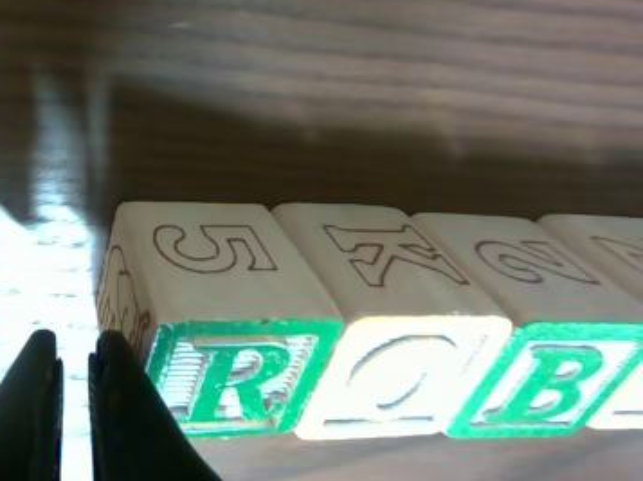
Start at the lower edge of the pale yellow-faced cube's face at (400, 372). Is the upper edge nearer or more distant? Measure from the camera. nearer
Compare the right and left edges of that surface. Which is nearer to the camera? left
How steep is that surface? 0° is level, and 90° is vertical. 4°
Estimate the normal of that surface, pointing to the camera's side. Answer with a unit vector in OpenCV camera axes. x=0.45, y=0.55, z=-0.70
